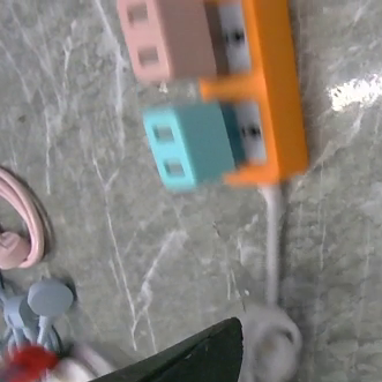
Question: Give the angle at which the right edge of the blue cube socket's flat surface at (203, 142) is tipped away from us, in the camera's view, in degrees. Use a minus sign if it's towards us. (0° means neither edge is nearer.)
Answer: 41

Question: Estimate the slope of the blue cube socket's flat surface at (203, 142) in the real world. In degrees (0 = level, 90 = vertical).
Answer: 86 deg

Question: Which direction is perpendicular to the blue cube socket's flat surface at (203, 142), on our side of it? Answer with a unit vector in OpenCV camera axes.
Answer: (0.64, 0.02, -0.77)

